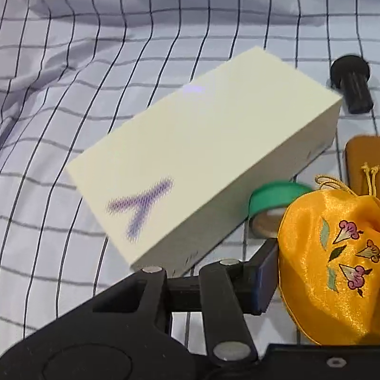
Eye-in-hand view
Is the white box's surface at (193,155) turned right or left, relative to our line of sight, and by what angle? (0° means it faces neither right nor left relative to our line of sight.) left by 12 degrees
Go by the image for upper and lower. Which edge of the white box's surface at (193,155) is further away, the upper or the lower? upper
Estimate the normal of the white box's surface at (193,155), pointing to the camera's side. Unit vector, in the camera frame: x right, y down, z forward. (-0.18, -0.55, -0.82)
